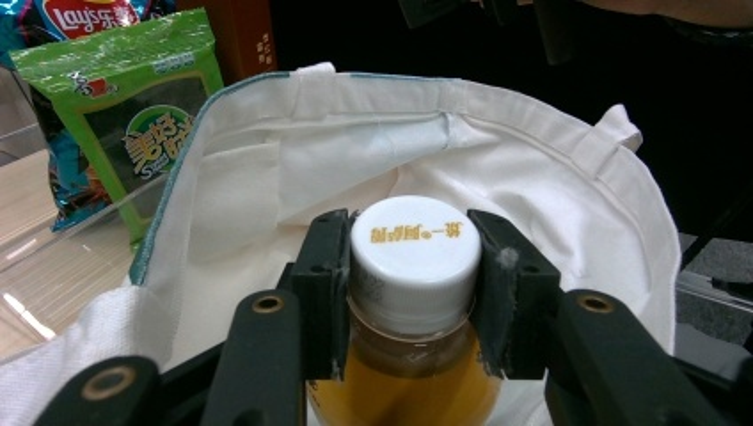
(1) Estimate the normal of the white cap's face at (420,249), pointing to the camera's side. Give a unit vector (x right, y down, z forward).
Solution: (0.02, -0.77, -0.63)
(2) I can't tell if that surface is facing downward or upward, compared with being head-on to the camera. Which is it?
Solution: upward
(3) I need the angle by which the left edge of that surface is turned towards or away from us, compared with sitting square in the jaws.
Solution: towards us by 1°
